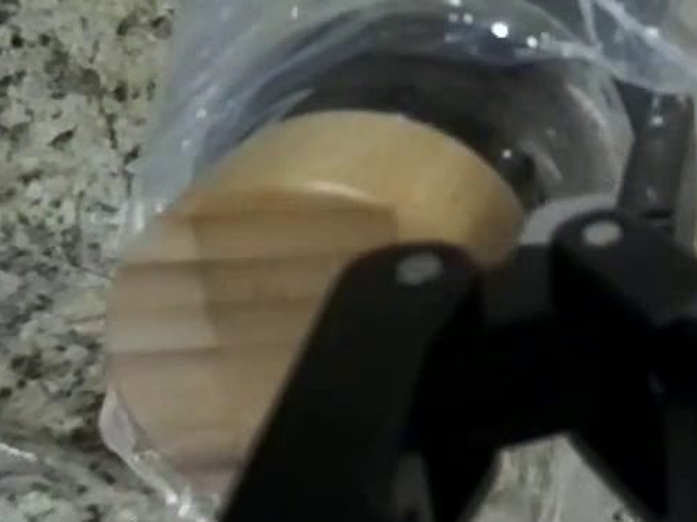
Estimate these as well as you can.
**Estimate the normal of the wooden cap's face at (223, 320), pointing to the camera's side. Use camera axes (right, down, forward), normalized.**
(-0.29, 0.45, -0.84)

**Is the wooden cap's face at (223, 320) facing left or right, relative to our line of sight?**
left

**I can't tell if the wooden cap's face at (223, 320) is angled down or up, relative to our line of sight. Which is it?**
down

